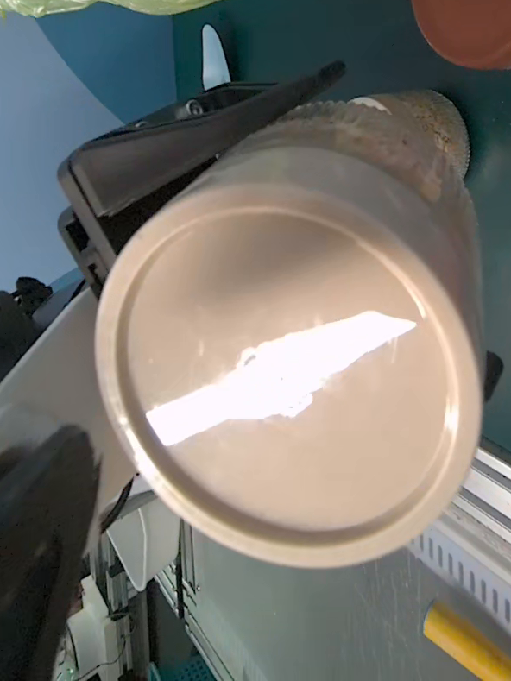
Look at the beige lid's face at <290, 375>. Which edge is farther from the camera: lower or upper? The lower edge.
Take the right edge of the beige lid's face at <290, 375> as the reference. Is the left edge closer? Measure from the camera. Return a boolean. False
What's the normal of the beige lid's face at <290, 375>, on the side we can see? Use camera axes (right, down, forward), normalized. x=-0.38, y=0.47, z=-0.80
